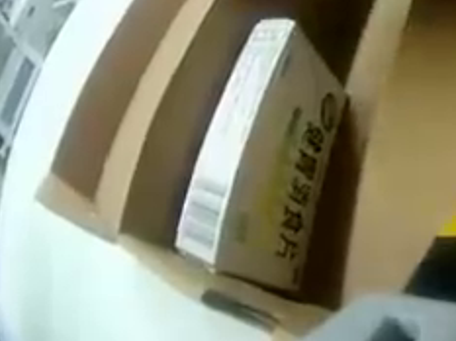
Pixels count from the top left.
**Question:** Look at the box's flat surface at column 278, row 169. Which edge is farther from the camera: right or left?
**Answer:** The right edge.

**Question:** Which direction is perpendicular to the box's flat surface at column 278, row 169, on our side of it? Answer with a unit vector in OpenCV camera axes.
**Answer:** (0.67, 0.13, -0.73)

